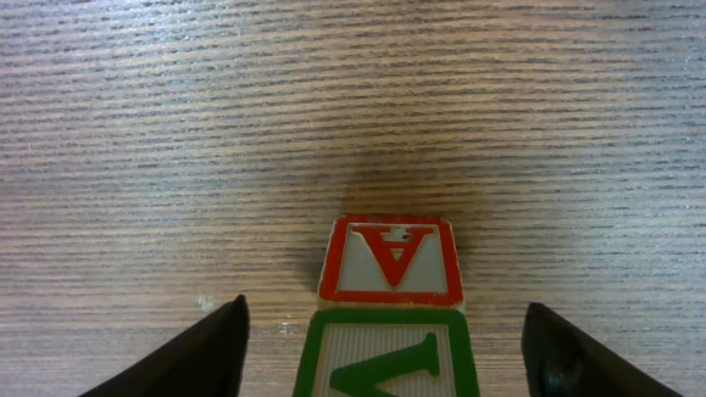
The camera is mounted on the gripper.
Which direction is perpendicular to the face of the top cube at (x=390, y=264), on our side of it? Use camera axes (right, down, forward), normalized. [-0.06, -0.81, -0.59]
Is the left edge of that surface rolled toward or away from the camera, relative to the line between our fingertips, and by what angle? away by 1 degree
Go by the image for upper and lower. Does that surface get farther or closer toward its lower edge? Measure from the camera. closer
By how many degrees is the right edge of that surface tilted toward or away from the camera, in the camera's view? 0 degrees
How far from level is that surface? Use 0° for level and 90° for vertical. 86 degrees
